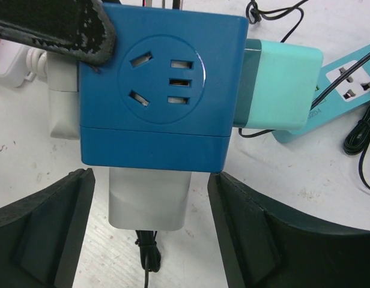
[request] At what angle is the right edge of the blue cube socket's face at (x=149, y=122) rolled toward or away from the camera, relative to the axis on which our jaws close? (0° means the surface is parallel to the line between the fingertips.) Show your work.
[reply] Normal (right, down, forward): [0.12, 0.30, -0.95]
Line between the fingertips: [0.99, 0.00, 0.12]
Result: 0 degrees
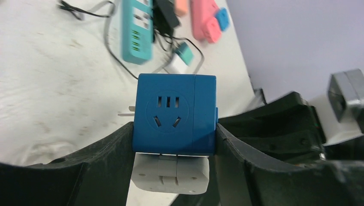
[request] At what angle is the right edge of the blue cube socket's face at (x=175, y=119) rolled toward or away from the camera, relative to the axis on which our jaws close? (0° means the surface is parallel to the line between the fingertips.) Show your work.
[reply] Normal (right, down, forward): [-0.05, -0.29, -0.96]
Line between the fingertips: [1.00, 0.01, -0.01]
Result: 3 degrees toward the camera
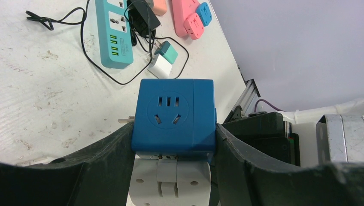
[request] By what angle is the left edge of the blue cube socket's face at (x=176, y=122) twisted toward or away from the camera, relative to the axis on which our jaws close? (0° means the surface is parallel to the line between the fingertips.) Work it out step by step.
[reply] Normal (right, down, forward): [-0.02, -0.48, -0.88]
Line between the fingertips: [1.00, 0.01, -0.01]
Result: 1 degree away from the camera
